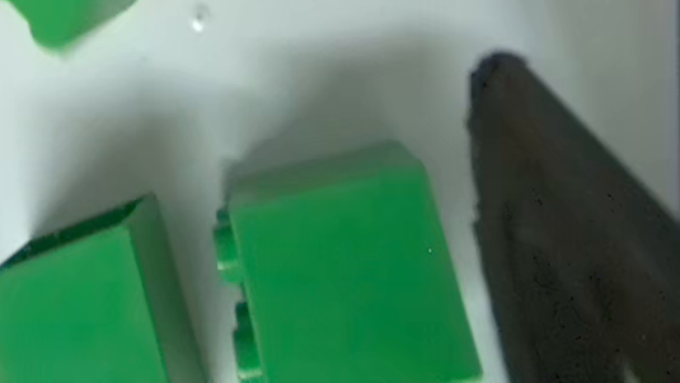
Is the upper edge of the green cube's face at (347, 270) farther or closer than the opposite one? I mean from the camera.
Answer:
Closer.
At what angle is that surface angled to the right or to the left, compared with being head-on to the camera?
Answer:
Right by 2°.
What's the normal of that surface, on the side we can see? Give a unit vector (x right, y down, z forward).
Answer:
(0.04, 0.15, -0.99)
